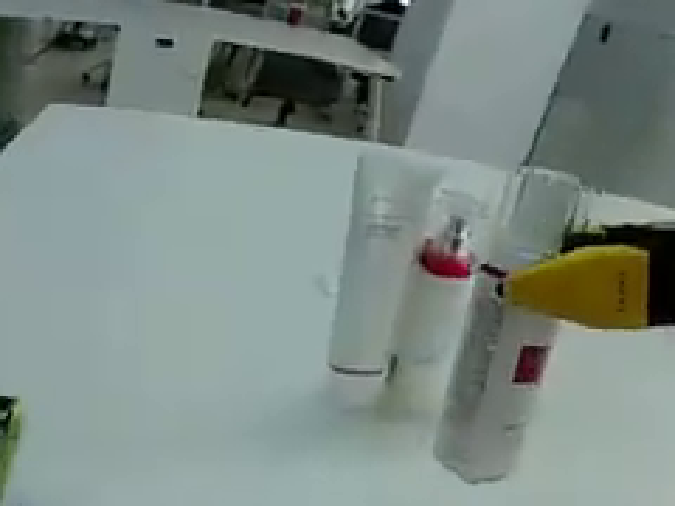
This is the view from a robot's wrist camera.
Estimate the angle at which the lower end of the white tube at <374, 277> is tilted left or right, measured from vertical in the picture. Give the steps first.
Ends: lower <353, 402>; upper <403, 153>
Result: Left by 11°
